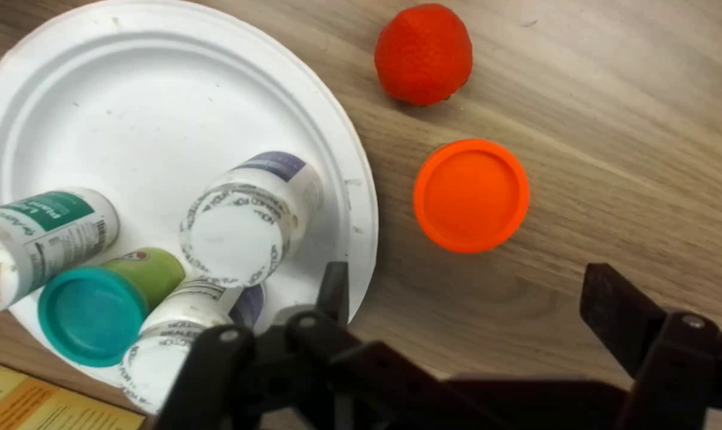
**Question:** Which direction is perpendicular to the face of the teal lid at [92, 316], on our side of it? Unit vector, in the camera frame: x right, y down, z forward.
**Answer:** x=-0.12, y=0.29, z=-0.95

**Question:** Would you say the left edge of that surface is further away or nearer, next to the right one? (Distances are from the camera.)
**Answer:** further away

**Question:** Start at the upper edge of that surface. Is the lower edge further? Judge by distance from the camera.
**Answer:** yes

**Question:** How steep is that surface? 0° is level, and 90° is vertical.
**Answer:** 4°

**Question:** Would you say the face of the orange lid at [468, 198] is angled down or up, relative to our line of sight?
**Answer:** down

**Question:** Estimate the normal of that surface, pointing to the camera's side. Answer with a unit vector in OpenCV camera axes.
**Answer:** x=-0.03, y=0.29, z=-0.96

